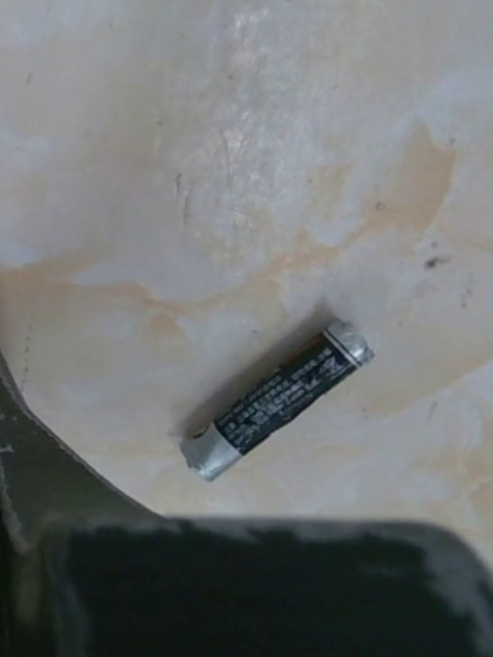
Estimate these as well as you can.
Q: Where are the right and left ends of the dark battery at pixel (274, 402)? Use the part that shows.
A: (361, 334) and (191, 468)
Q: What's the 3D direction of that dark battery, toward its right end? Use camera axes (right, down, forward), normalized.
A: [0.74, -0.66, -0.10]
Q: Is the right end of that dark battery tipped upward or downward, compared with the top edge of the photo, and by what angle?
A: Up by 38°.
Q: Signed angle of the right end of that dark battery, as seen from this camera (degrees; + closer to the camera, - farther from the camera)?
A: 8
